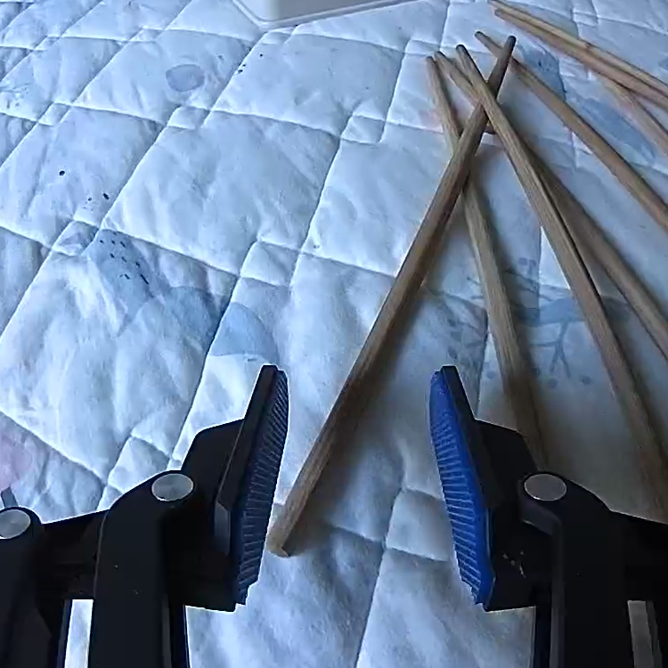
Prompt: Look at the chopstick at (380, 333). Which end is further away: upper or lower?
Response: Upper.

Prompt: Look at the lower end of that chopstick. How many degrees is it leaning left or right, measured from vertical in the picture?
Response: 26° left.

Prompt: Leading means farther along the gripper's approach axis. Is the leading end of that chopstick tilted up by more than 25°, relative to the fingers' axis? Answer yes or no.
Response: Yes.

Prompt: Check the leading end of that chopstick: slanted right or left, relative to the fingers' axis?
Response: Right.

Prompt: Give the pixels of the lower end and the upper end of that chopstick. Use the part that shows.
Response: (269, 551) and (484, 110)

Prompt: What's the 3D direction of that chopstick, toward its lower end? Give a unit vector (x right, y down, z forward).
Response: (-0.43, 0.79, -0.43)

